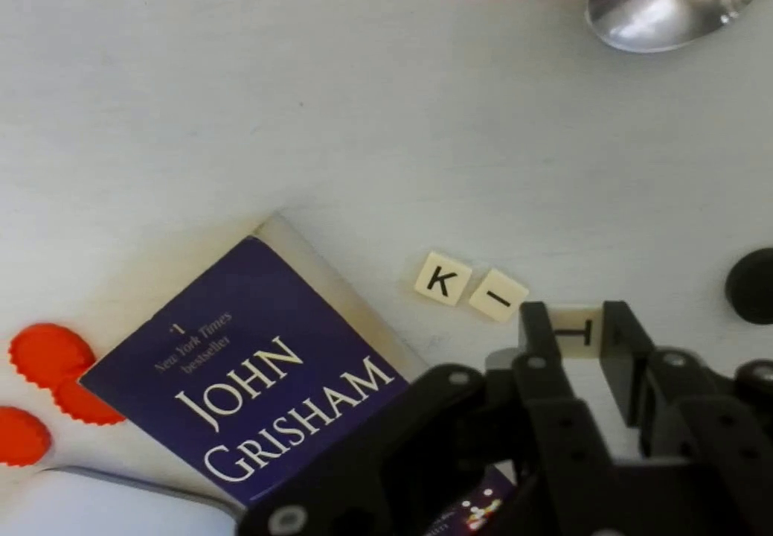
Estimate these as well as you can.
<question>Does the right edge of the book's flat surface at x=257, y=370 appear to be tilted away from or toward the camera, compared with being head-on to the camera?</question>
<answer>toward</answer>
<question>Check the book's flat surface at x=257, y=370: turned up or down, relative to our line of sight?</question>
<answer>down</answer>
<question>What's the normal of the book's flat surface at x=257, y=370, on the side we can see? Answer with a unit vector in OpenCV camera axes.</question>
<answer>(-0.15, 0.41, -0.90)</answer>
